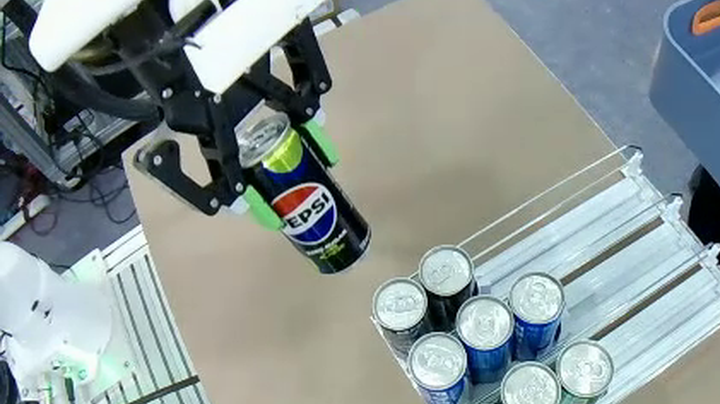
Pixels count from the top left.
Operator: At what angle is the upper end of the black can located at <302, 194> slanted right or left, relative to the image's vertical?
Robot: 34° left
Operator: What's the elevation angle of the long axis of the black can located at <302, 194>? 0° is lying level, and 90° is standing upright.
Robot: 62°
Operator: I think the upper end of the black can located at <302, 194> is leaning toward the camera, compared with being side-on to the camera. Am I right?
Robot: yes
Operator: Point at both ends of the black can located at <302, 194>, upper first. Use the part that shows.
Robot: <255, 122> and <351, 265>
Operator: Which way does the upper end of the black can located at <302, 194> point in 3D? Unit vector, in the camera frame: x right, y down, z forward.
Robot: [-0.46, -0.72, -0.52]
